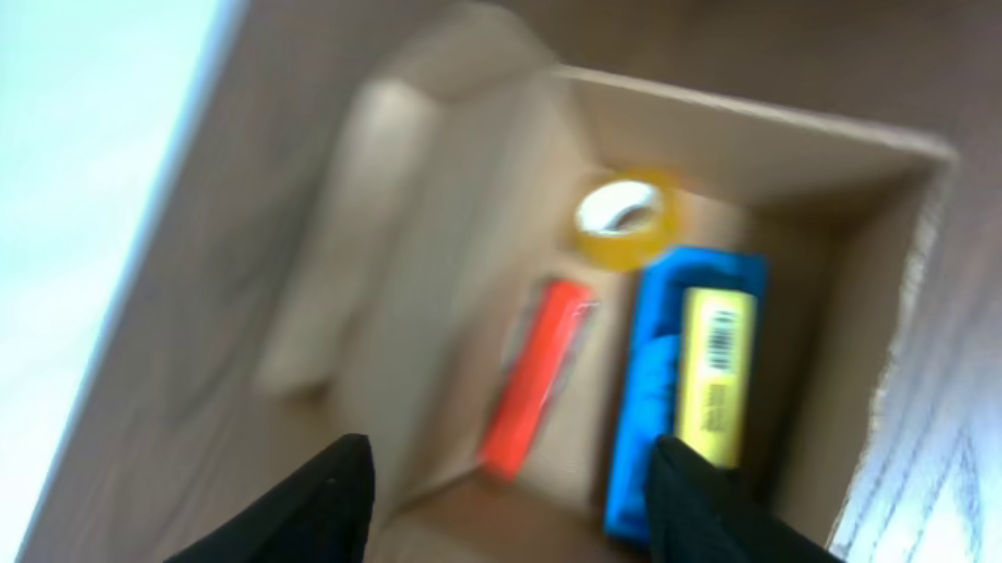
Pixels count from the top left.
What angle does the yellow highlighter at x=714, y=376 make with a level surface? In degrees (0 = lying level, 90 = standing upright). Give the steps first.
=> Ends: upper x=722, y=290; lower x=706, y=465
Axis, lower to upper (right, down, forward): (0.15, -0.98, 0.16)
Up: (-0.32, -0.16, -0.93)
Result: 2°
